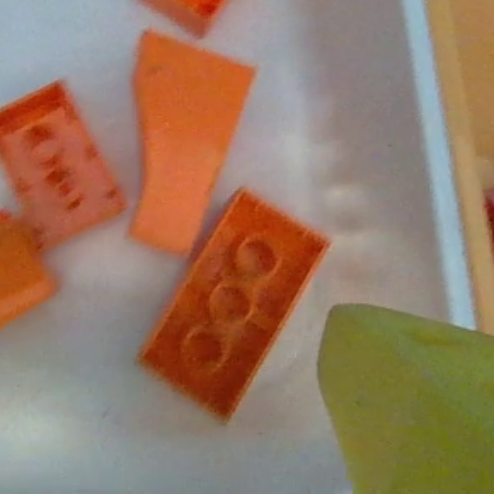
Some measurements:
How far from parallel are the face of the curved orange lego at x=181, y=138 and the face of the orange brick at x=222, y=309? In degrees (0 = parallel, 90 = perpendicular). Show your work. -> Normal (right, down, forward): [0.21, -0.02, -0.98]
Other normal: [0.15, -0.05, -0.99]
Result: 4°
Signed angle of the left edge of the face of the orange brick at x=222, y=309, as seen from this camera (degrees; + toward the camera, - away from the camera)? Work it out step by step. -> Normal (right, down, forward): [0.15, -0.05, -0.99]
Result: 7
